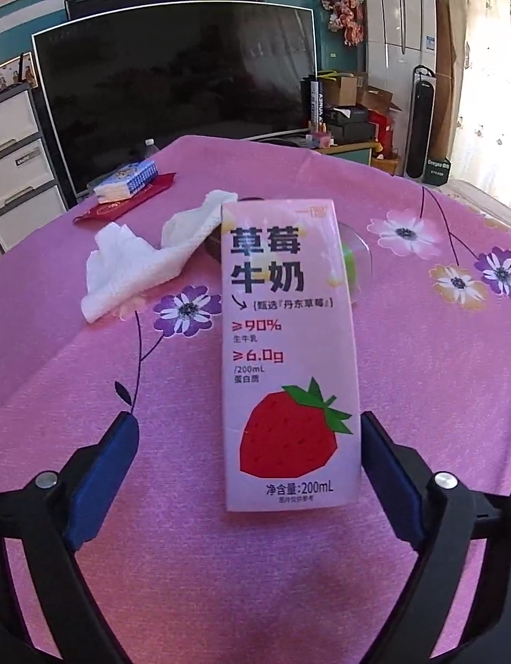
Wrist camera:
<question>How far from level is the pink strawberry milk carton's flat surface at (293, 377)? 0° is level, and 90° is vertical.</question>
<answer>25 degrees.</answer>
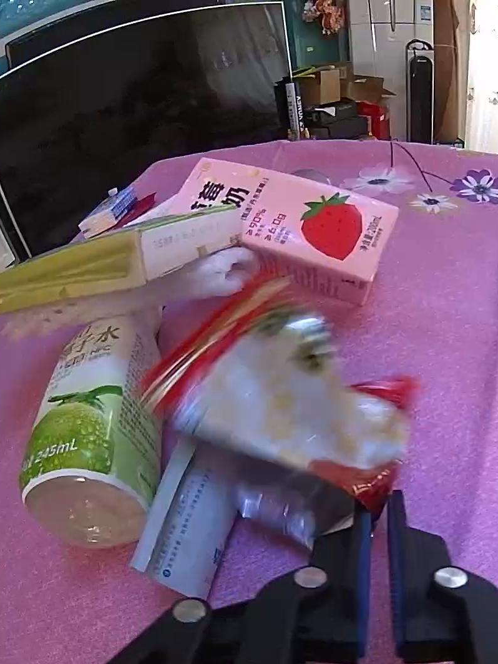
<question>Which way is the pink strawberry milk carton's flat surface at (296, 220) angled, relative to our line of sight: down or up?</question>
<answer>Up.</answer>
